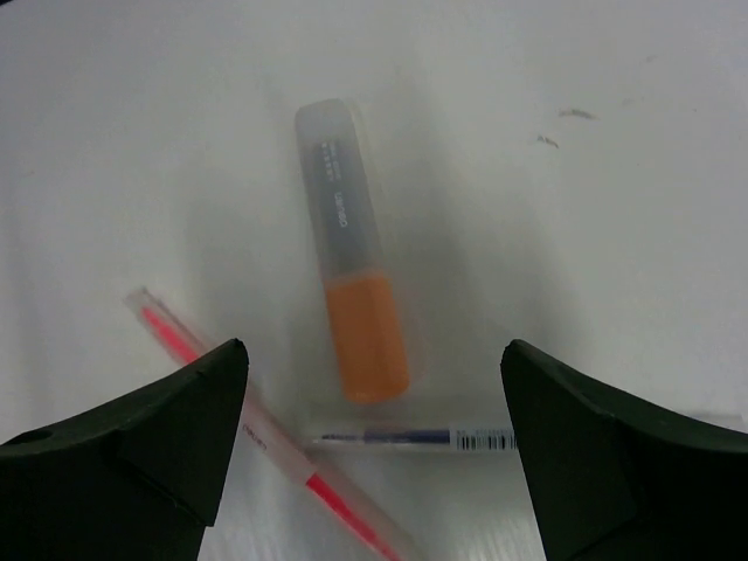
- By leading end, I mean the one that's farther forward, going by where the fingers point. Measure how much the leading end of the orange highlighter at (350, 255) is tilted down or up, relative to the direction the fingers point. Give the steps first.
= Ends: upper (316, 102); lower (382, 401)
Axis, lower to upper (right, down, forward): [-0.21, -0.89, 0.40]
Fingers: [0.00, -0.75, 0.67]
Result: 17° up
